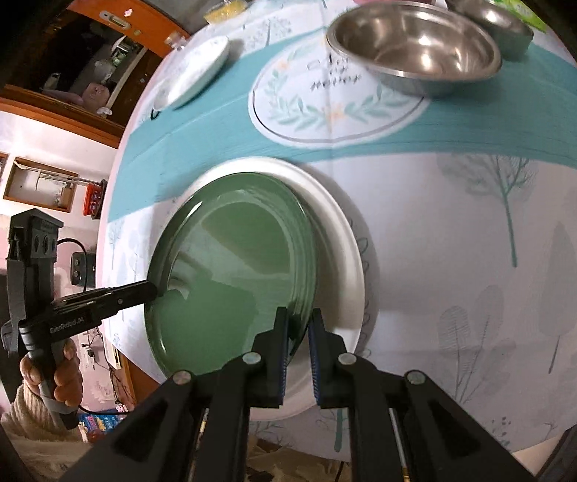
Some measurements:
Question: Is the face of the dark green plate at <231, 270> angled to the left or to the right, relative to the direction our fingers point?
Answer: Left

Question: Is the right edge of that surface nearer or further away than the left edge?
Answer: Nearer

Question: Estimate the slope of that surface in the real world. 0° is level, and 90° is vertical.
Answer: 3 degrees

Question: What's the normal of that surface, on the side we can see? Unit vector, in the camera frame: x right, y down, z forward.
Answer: [-0.45, -0.20, -0.87]

